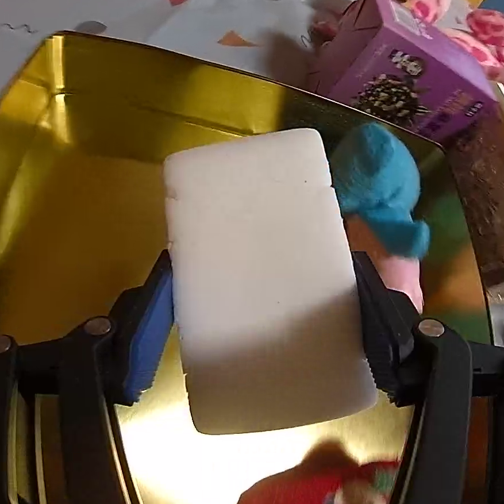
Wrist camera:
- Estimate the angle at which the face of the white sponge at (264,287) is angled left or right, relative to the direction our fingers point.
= 8 degrees left
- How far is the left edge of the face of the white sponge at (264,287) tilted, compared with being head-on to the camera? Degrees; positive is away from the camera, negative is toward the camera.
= 5
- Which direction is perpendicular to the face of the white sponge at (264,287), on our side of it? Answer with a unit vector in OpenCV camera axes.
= [-0.12, -0.20, -0.97]
